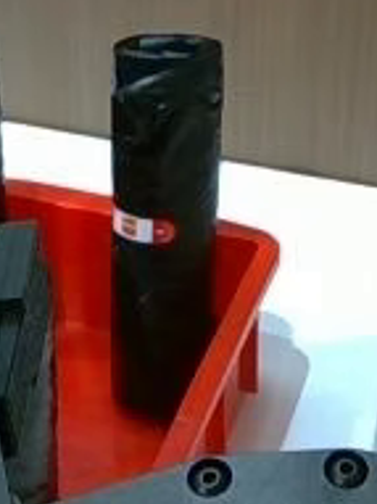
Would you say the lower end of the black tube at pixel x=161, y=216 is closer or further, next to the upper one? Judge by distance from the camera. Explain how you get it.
Ends: lower x=156, y=415; upper x=166, y=34
Axis, upper to lower (right, down, forward): (-0.02, 0.88, 0.48)
Result: Further
